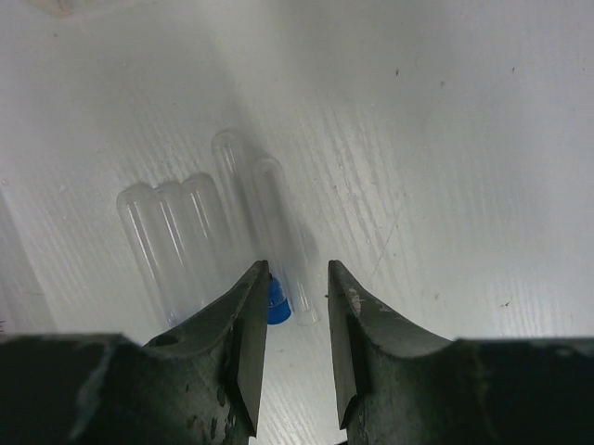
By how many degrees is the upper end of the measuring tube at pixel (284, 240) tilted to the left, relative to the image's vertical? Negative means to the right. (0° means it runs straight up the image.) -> 14
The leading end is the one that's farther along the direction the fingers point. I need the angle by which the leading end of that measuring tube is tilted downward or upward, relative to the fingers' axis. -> Upward by 56°.
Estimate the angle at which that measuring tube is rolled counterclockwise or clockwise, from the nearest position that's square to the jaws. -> Counterclockwise by 14°.
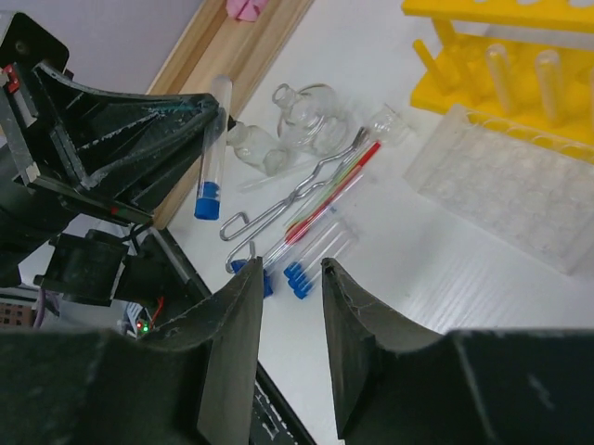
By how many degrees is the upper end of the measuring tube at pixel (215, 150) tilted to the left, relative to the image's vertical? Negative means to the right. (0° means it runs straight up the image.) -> -9
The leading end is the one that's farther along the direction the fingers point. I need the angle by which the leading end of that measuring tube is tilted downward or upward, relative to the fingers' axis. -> Upward by 26°.
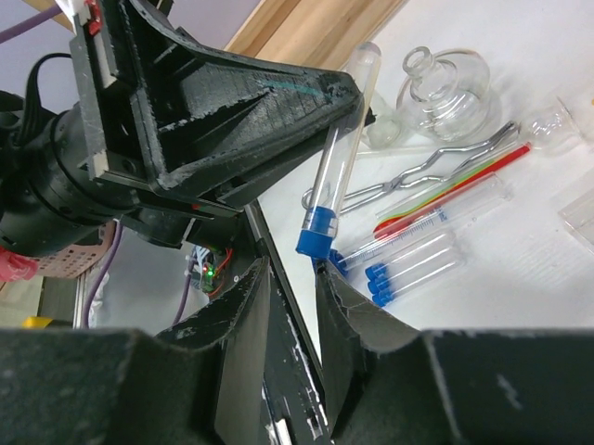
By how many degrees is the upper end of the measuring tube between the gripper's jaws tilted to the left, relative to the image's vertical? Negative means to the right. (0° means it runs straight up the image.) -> -17
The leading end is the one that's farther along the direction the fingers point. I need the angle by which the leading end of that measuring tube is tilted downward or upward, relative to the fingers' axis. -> Upward by 39°.
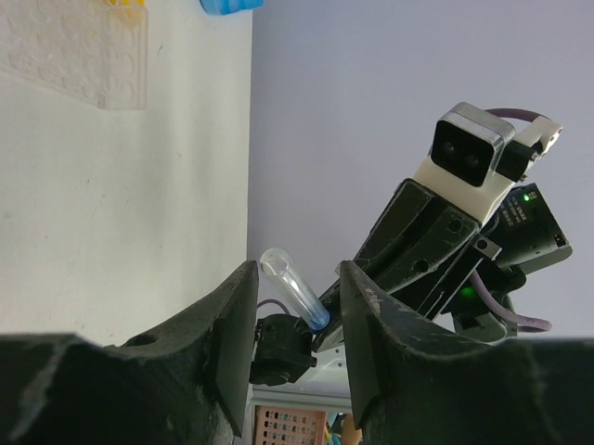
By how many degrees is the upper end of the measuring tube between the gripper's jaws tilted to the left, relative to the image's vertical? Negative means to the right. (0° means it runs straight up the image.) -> 38
